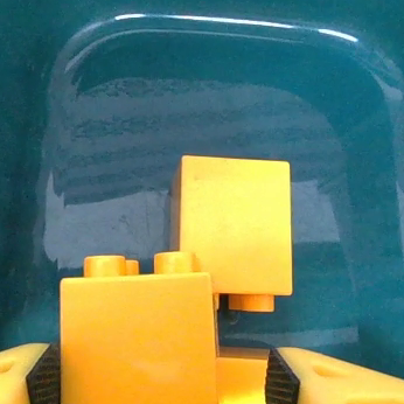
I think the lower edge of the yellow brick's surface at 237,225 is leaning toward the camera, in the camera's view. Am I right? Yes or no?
Yes
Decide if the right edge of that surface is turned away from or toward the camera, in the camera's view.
Away
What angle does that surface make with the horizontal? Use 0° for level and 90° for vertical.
1°
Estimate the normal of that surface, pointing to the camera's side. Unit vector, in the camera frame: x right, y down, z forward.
x=0.16, y=-0.20, z=-0.97
